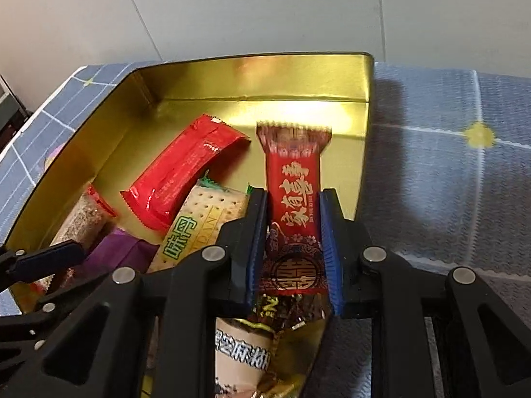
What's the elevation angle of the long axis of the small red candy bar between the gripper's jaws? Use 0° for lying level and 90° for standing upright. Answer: 16 degrees
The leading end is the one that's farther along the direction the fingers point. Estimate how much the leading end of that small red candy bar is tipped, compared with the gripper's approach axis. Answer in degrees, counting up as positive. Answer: 45
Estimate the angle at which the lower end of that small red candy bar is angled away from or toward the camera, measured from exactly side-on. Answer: 14 degrees toward
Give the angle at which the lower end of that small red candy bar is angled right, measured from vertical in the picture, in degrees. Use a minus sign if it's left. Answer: -1
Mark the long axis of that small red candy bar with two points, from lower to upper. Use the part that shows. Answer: <292, 294> and <295, 123>
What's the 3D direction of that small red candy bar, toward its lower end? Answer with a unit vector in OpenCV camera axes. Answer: (-0.06, 0.97, -0.25)
